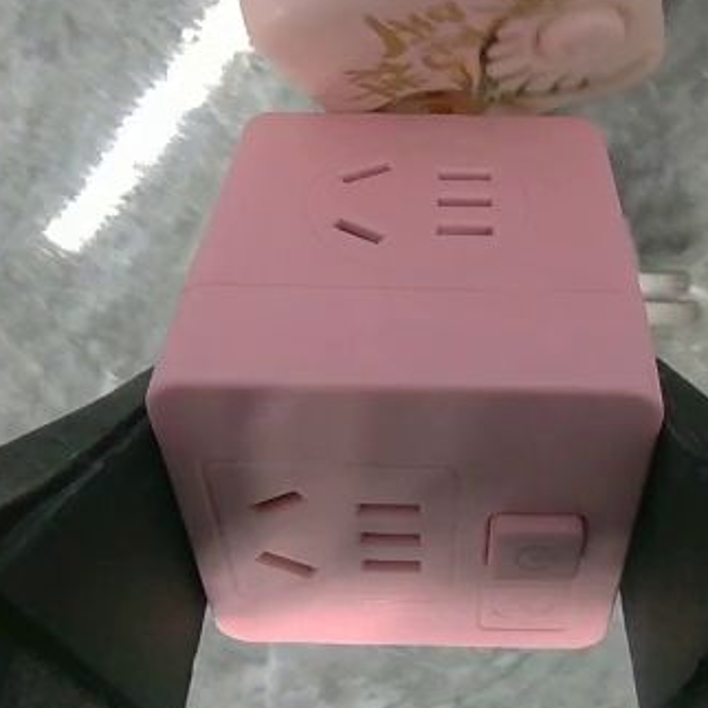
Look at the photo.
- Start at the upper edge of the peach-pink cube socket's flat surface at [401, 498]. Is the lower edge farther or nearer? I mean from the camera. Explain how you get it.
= Normal (right, down, forward): x=-0.10, y=0.66, z=-0.74
Result: Farther.
